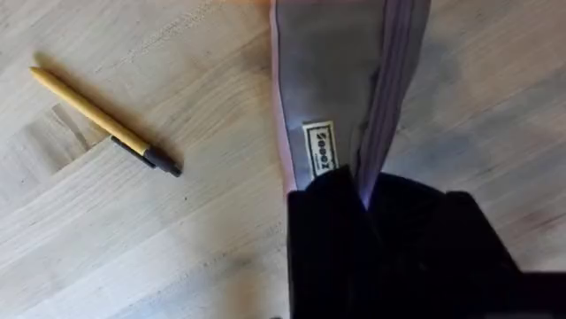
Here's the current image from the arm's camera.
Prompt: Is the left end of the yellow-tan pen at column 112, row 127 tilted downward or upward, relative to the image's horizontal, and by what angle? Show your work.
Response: Ends: left column 30, row 67; right column 179, row 175
Result: Up by 36°.

